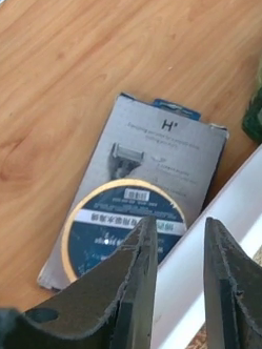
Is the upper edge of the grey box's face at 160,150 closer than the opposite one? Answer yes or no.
no

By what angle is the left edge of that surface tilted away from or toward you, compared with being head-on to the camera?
0°

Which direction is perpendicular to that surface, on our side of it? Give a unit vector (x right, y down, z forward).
[-0.06, -0.31, -0.95]

